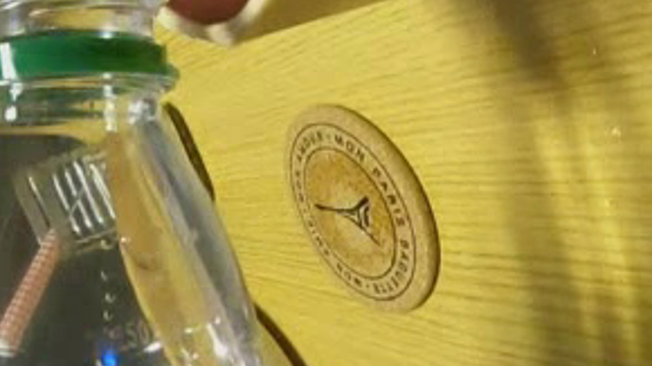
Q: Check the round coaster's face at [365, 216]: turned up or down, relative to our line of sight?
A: down
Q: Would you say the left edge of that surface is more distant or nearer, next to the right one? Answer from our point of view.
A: more distant
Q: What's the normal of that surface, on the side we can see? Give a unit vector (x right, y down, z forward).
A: [-0.83, 0.31, -0.46]
